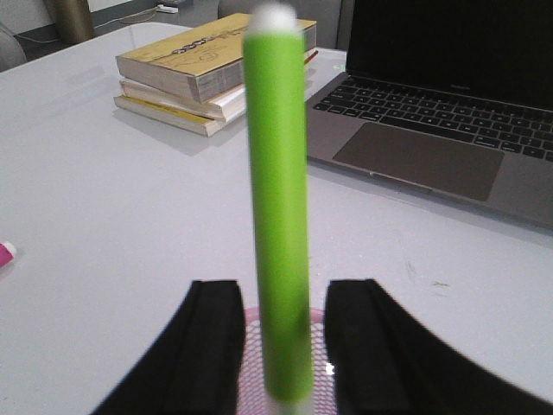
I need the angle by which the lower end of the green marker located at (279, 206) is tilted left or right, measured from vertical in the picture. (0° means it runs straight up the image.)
3° right

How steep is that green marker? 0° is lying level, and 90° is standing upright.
68°

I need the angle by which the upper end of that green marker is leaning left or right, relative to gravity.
2° right

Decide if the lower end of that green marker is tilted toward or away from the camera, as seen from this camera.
Away

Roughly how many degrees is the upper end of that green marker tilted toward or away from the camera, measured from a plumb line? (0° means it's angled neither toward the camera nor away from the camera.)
22° away

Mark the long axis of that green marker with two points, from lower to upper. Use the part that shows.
(288, 414) and (270, 3)

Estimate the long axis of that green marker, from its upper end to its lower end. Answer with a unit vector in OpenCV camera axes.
(0.05, 0.95, 0.31)

